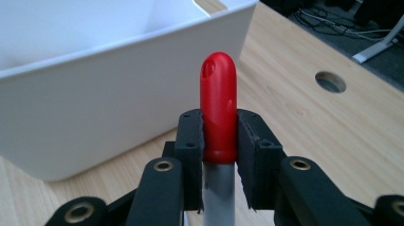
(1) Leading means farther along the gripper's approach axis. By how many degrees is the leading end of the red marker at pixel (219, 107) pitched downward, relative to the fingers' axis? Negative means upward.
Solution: -71
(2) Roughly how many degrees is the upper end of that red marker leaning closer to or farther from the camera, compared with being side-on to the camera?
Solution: farther from the camera by 2°
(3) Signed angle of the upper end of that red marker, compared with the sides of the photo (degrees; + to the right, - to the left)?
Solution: -2
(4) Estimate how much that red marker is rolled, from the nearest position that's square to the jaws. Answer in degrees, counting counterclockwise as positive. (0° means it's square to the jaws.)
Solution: 2
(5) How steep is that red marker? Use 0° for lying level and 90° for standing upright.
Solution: 36°
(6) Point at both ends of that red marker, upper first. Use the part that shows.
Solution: (217, 52) and (220, 163)
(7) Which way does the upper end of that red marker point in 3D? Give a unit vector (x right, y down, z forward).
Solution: [-0.03, -1.00, 0.02]
